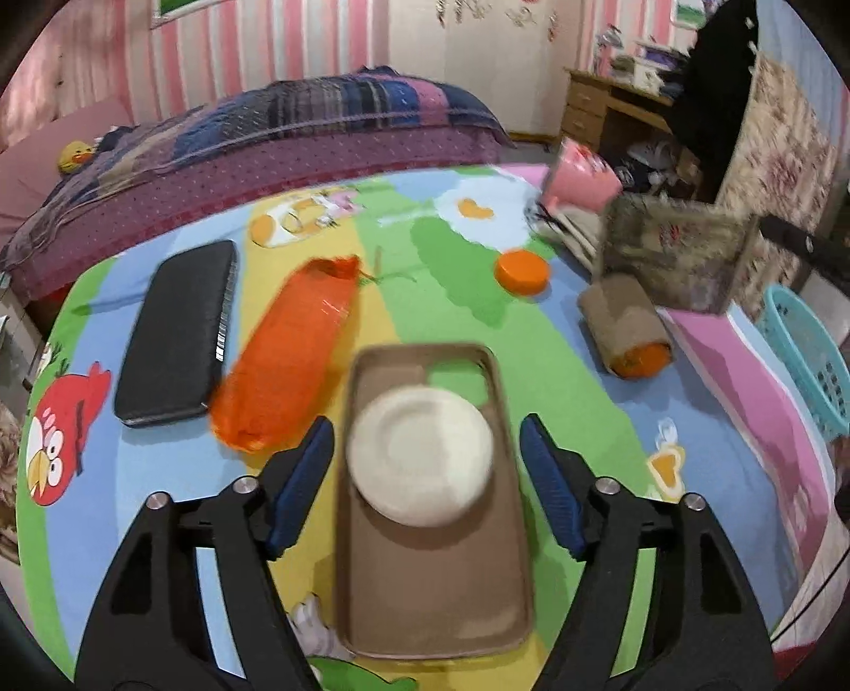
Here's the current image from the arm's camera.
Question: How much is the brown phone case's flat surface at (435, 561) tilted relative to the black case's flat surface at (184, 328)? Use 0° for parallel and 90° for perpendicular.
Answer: 7°

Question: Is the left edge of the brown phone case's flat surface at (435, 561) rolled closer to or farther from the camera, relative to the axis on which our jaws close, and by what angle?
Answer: farther by 2°

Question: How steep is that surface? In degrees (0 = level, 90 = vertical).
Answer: 4°

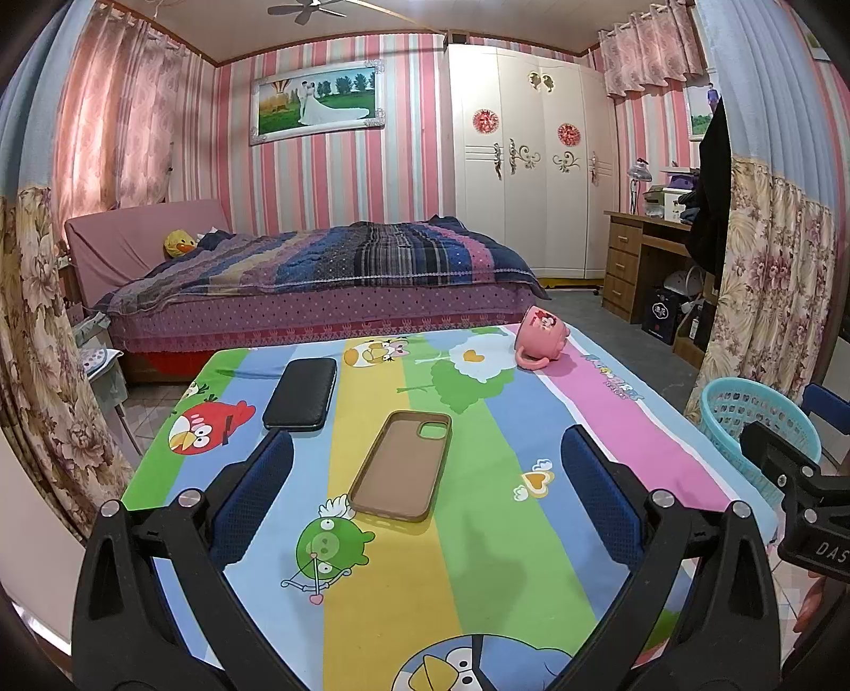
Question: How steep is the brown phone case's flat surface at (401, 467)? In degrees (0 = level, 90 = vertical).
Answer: 2°

